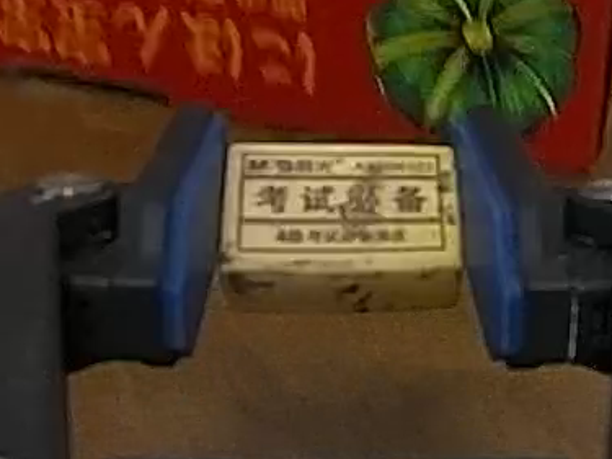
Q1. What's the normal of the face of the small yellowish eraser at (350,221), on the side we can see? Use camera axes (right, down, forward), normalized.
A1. (0.05, -0.66, -0.75)

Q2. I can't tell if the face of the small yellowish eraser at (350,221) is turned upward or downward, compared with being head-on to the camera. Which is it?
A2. Up

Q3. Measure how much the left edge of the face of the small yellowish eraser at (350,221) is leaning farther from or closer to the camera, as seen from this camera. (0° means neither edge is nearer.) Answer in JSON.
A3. {"direction": "closer", "degrees": 6}

